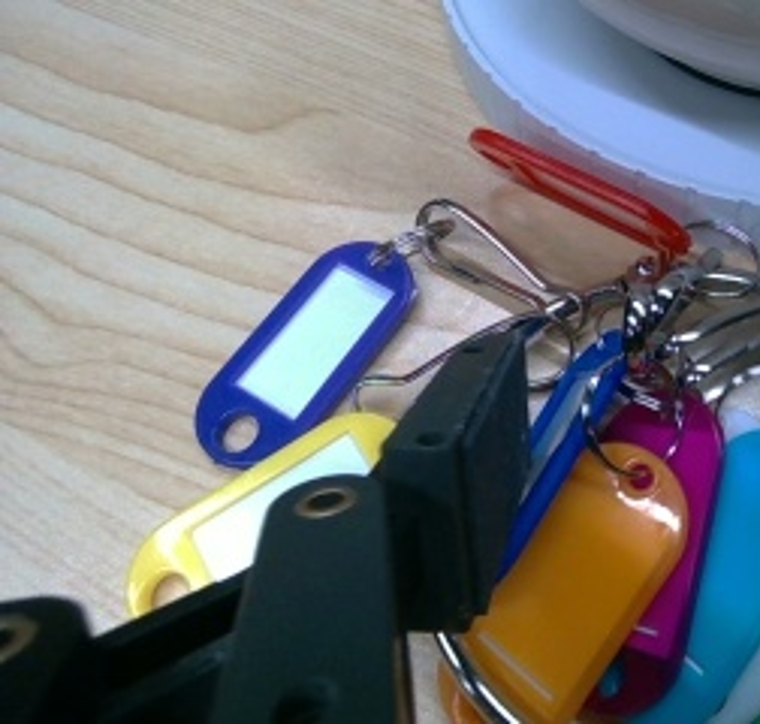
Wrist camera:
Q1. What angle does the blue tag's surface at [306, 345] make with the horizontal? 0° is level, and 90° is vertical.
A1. 2°

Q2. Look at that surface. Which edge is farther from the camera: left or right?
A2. left

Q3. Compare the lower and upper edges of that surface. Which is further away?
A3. upper

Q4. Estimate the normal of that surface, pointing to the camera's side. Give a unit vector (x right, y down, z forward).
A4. (-0.33, -0.40, -0.86)

